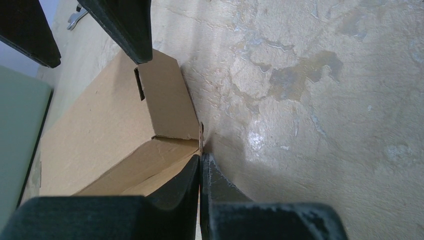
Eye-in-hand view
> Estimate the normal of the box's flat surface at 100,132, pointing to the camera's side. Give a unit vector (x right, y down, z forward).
x=-0.57, y=-0.18, z=-0.80
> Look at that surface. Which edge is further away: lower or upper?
the upper edge
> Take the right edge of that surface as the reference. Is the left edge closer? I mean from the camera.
no
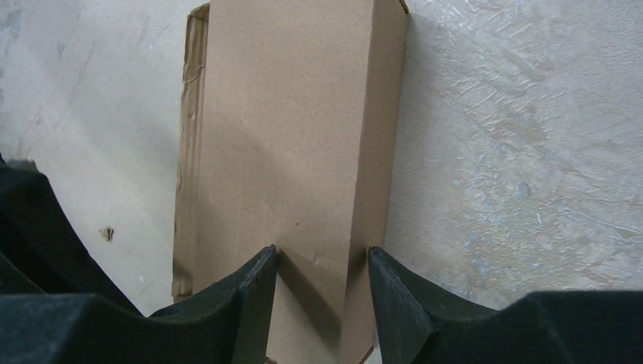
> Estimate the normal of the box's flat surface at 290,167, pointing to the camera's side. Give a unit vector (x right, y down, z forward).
x=-0.46, y=0.02, z=-0.89
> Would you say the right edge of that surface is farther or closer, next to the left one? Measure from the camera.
closer
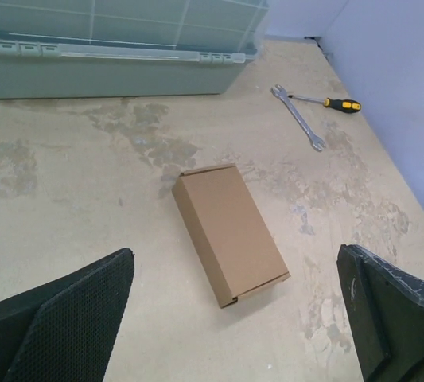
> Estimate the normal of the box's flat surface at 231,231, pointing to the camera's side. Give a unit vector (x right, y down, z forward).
x=0.35, y=-0.47, z=-0.81
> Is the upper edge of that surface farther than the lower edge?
yes
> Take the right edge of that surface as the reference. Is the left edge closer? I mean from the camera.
yes
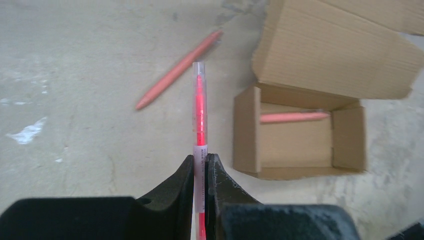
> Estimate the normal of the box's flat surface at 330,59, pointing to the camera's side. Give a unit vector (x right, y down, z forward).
x=0.29, y=0.42, z=-0.86
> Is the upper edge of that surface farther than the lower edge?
no
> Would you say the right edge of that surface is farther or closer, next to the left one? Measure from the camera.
farther
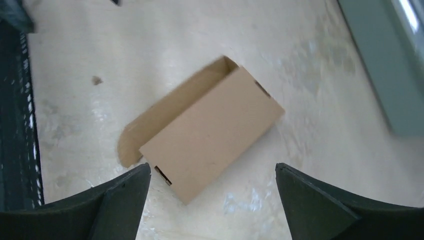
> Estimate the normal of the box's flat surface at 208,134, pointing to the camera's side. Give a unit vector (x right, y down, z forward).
x=0.09, y=-0.24, z=-0.97
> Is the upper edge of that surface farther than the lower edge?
yes
